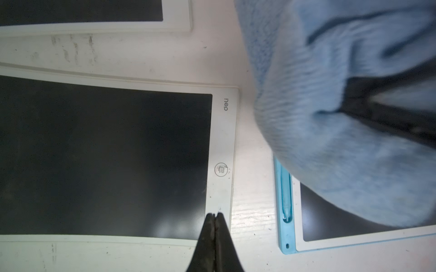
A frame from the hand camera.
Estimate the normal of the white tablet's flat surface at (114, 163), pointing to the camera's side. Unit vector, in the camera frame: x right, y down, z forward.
x=0.07, y=0.06, z=-1.00
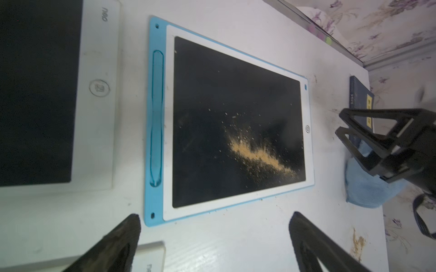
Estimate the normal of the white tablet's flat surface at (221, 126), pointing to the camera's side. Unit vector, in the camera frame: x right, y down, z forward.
x=0.52, y=-0.08, z=-0.85
